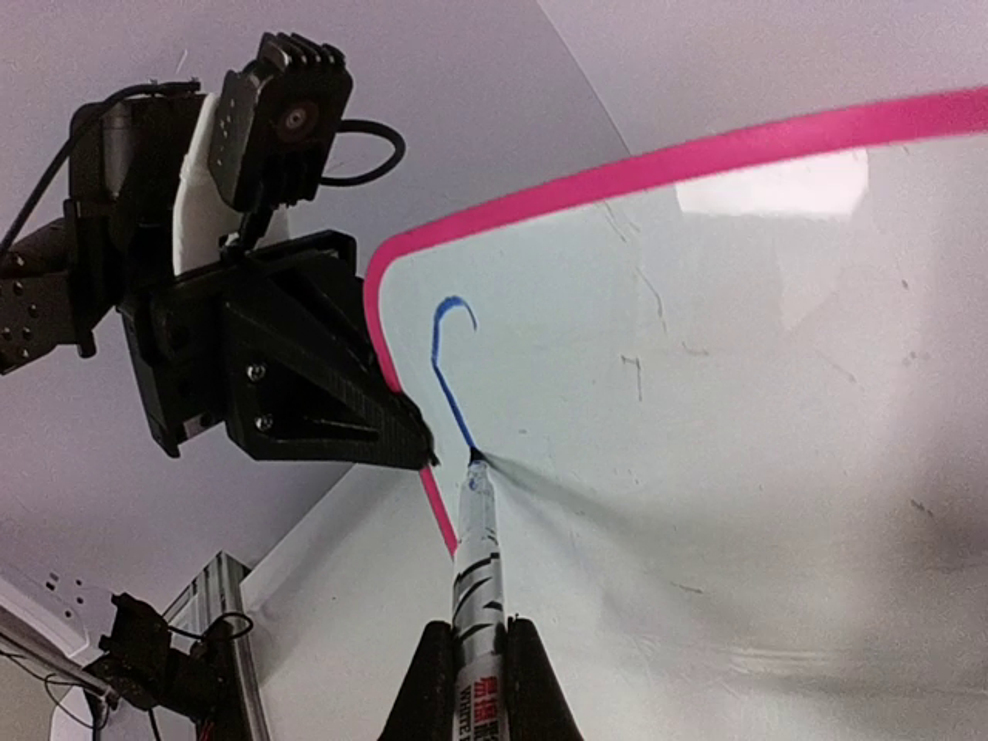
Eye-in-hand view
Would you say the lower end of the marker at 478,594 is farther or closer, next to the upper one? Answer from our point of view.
closer
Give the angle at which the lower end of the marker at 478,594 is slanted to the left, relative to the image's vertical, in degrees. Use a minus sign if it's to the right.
-1
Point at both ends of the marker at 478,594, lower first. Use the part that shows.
481,740 and 476,448
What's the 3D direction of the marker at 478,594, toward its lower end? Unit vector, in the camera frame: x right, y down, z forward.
(0.04, 0.40, -0.91)
